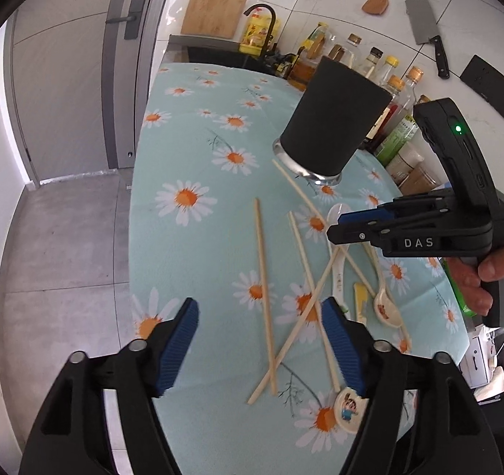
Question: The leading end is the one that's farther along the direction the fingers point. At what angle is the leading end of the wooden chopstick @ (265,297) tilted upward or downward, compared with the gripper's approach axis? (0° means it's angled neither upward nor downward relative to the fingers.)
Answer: upward by 43°

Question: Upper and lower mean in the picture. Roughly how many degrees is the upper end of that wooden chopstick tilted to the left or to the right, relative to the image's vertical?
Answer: to the left by 5°

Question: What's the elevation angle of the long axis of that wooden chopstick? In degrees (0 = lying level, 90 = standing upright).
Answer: 0°

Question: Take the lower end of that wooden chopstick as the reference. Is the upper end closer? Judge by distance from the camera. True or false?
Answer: false

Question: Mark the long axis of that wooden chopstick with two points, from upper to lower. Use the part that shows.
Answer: (256,198) and (274,395)

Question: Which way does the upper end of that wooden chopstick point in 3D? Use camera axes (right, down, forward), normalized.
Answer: (-0.06, -0.83, 0.55)

